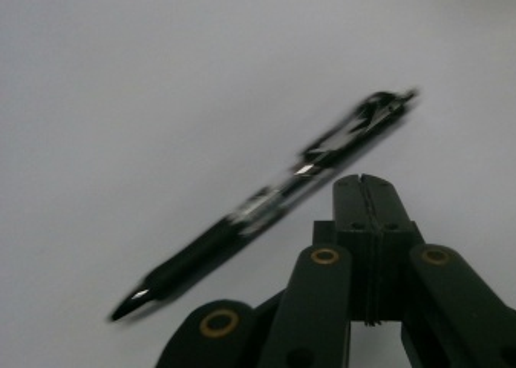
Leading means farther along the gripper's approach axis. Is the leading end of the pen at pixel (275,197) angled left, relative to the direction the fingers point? no
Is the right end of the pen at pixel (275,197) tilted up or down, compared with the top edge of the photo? up
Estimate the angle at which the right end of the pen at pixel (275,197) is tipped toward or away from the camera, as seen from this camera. away by 6 deg
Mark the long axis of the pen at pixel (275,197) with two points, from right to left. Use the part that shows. (412,87) and (117,325)
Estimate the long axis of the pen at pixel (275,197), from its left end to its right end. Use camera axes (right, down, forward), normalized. (0.78, -0.62, 0.07)
